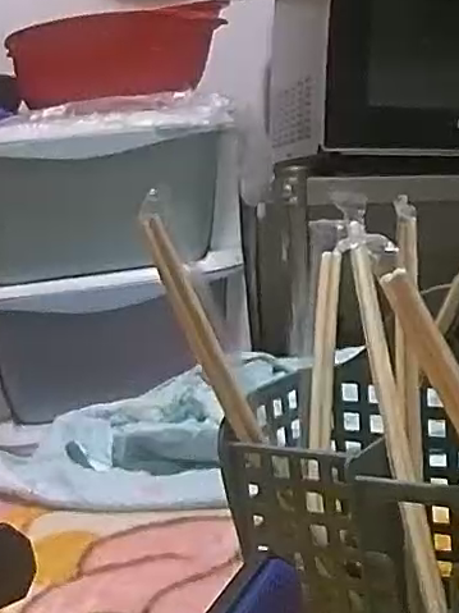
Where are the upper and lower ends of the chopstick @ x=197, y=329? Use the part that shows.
x=145, y=208 and x=256, y=448
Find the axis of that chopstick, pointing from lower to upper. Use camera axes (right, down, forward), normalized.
x=-0.43, y=-0.90, z=-0.08
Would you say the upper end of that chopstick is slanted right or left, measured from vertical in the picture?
Left
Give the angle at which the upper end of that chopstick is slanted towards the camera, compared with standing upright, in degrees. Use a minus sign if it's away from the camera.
-5
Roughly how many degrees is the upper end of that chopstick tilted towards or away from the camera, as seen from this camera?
Towards the camera by 5°
